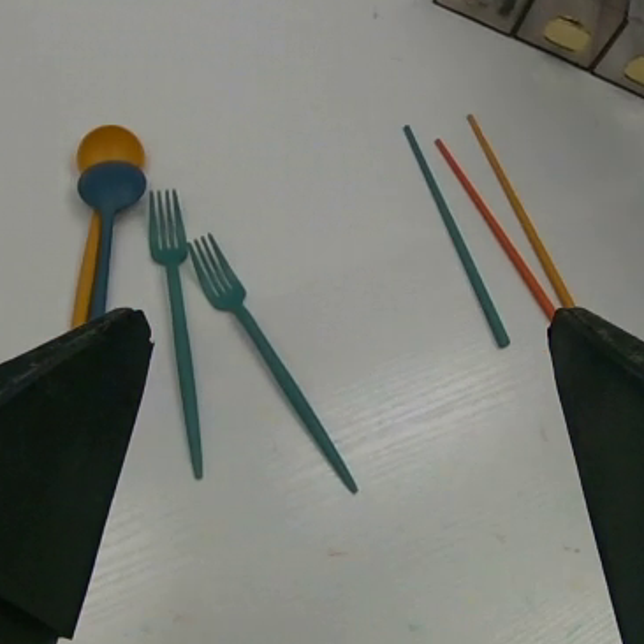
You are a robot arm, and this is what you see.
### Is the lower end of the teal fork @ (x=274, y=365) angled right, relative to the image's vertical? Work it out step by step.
Ends: lower (x=356, y=491); upper (x=194, y=241)
Result: Yes.

